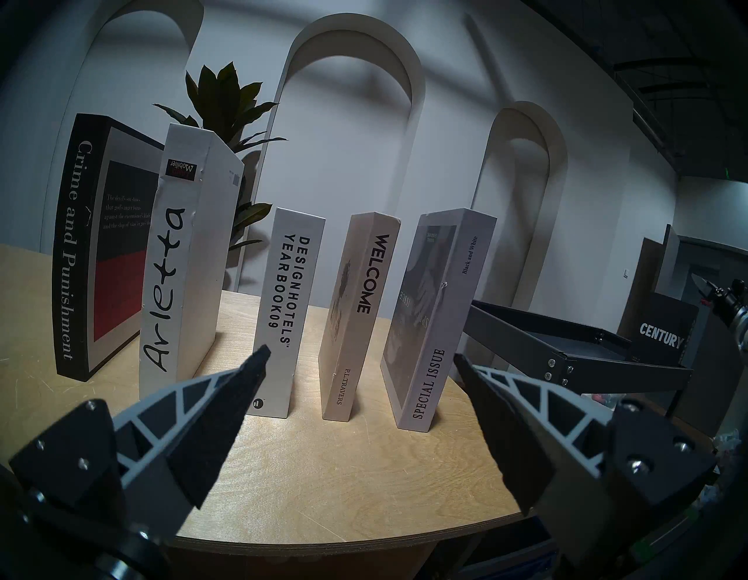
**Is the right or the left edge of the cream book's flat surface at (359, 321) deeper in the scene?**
the right edge

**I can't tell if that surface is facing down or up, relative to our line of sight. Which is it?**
down

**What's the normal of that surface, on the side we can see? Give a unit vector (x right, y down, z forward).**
(0.20, 0.23, -0.95)

